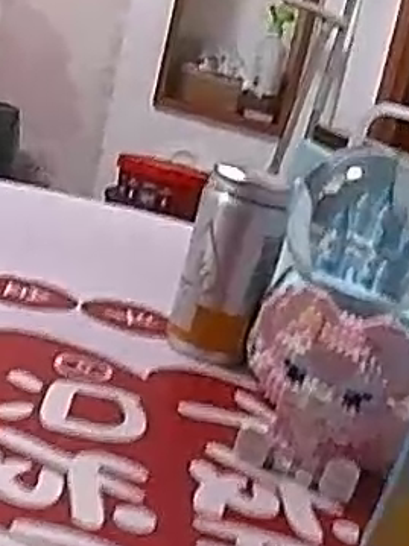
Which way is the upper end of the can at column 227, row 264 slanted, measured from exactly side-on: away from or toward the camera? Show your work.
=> Ends: upper column 255, row 171; lower column 198, row 358
Axis, lower to upper (right, down, forward): [0.29, -0.93, -0.22]
Result: Toward.
